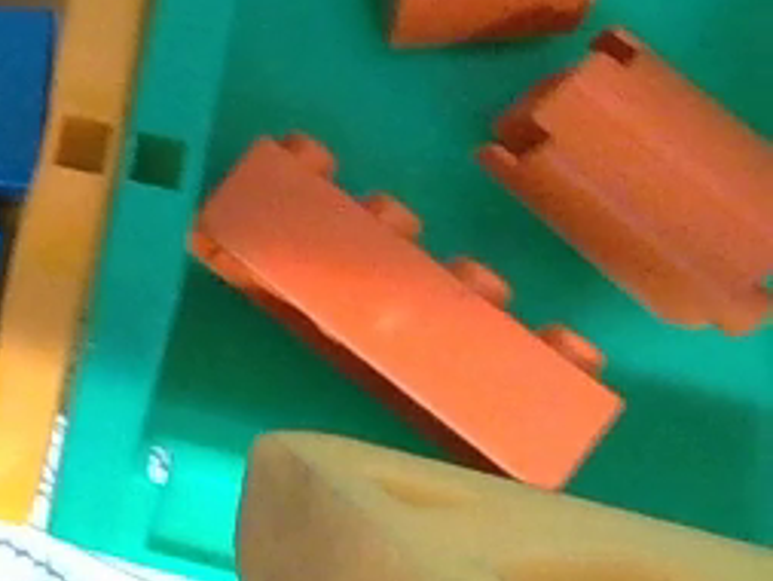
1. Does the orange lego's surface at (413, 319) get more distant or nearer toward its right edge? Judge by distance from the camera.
More distant
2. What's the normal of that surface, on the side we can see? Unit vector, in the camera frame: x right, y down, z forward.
x=0.23, y=-0.04, z=-0.97
